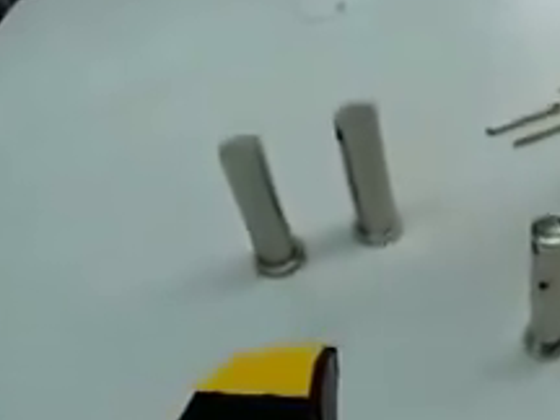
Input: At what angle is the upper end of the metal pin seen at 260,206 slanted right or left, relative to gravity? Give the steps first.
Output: Ends: upper 236,137; lower 287,274
Axis, lower to upper (right, down, forward): x=-0.26, y=-0.76, z=-0.60
Up: x=-0.26, y=-0.74, z=-0.62
Result: 0 degrees
